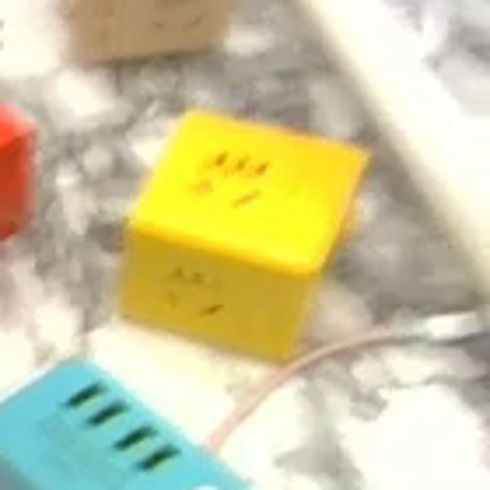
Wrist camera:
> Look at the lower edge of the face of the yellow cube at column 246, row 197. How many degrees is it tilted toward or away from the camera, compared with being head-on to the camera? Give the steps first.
Normal (right, down, forward): (0.11, -0.61, -0.78)
Result: Toward by 40 degrees.
